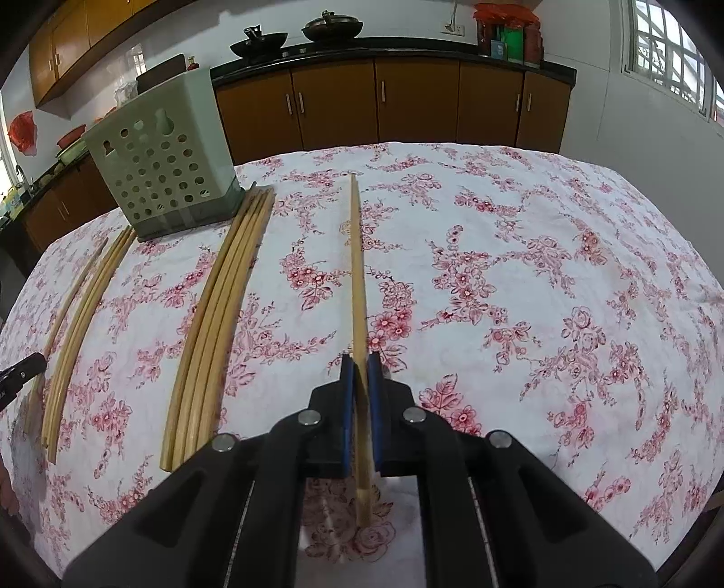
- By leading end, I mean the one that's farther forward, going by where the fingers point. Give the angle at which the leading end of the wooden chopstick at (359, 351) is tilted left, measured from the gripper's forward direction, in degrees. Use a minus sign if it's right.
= 2
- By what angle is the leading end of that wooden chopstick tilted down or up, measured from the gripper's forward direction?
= Up by 34°.
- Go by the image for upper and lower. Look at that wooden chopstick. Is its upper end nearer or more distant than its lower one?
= More distant.
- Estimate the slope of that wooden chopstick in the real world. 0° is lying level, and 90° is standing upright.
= 1°.
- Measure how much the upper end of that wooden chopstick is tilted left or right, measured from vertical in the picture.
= Left by 2°.
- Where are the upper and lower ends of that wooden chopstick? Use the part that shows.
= (354, 173) and (365, 527)
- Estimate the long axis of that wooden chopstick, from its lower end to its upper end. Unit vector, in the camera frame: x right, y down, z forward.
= [-0.03, -0.75, 0.66]
